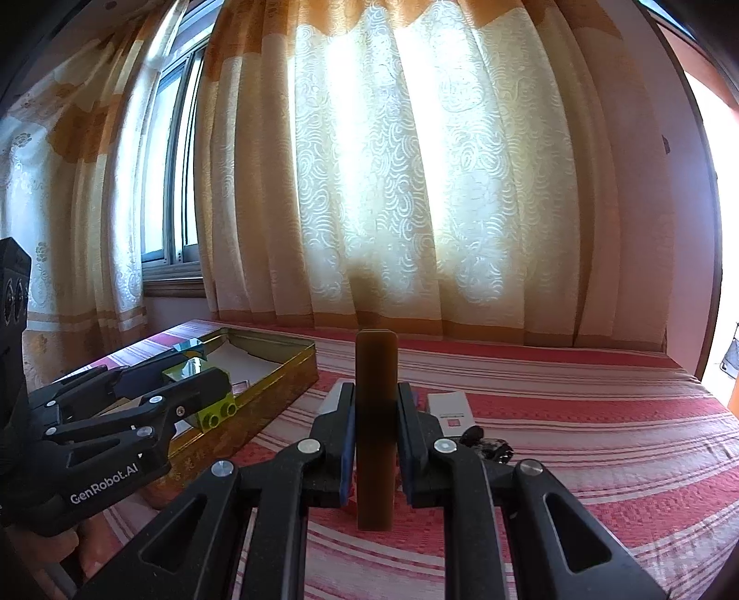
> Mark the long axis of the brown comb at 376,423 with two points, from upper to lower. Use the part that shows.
376,313 and 377,531
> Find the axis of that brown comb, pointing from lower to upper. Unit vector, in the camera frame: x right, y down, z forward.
x=0.00, y=-0.99, z=0.13
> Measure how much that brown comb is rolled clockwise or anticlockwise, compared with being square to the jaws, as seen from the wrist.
1° anticlockwise.
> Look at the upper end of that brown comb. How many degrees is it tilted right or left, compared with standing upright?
1° right.
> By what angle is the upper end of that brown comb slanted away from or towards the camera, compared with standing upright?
20° away from the camera.
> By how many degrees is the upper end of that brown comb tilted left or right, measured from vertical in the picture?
0°.
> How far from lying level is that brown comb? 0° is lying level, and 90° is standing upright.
70°.
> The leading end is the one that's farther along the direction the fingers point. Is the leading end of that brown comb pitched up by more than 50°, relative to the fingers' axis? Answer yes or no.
Yes.
